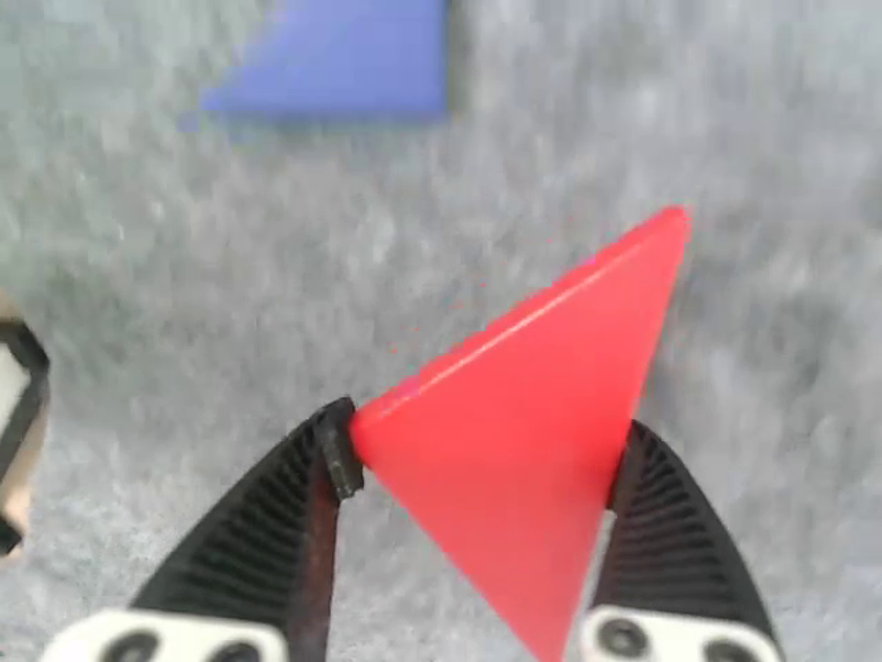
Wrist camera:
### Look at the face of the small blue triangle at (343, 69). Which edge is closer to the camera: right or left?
right

